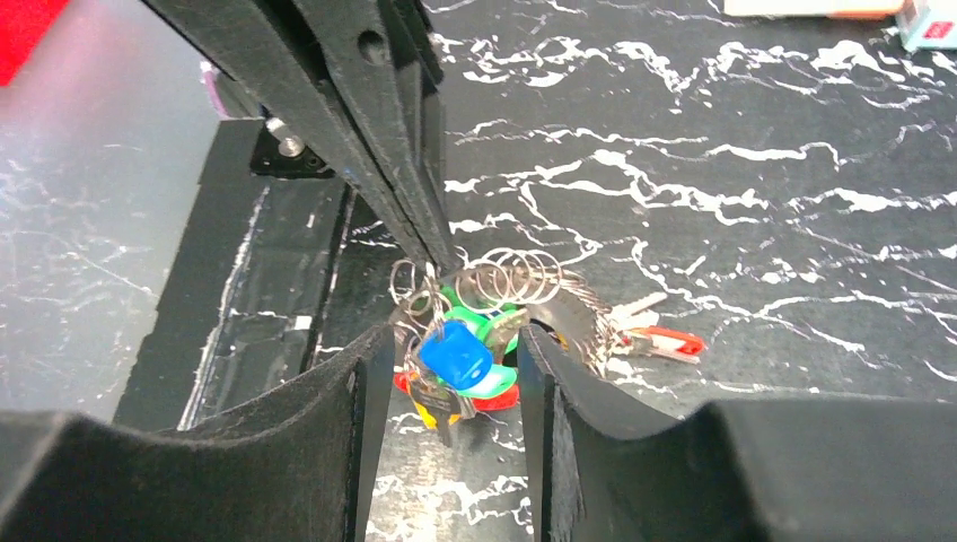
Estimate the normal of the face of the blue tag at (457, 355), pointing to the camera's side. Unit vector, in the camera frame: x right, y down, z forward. x=-0.13, y=-0.15, z=-0.98
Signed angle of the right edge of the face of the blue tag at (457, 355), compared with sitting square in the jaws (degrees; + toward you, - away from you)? 8
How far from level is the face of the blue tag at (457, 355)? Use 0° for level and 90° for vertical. 16 degrees
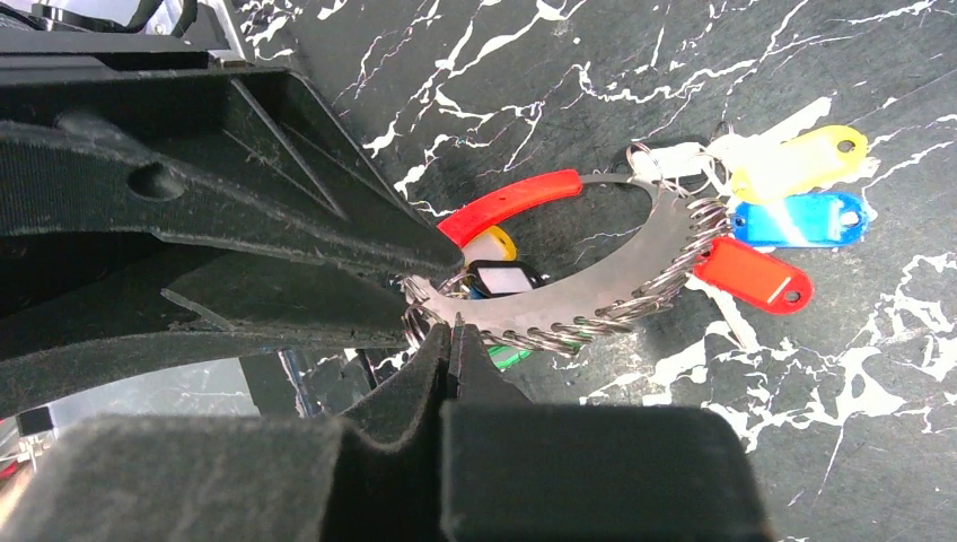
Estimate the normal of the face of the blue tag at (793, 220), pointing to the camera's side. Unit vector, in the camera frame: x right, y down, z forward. x=-0.46, y=0.04, z=-0.89
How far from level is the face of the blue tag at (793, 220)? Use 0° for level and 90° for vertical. 2 degrees
